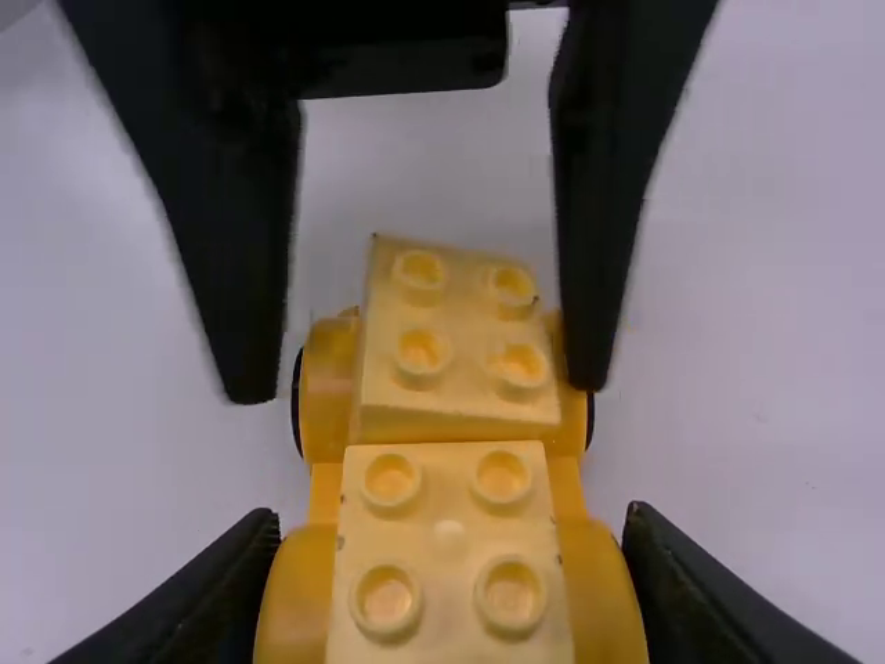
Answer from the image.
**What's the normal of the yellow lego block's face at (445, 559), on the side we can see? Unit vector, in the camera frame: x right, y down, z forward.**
[0.01, -0.59, -0.81]

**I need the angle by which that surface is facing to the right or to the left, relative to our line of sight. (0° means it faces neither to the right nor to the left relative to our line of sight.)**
1 degree to the right

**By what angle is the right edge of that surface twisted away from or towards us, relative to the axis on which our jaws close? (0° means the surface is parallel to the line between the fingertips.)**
2 degrees away from us

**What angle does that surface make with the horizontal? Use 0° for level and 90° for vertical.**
5 degrees

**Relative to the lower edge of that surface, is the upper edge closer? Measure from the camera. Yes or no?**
no

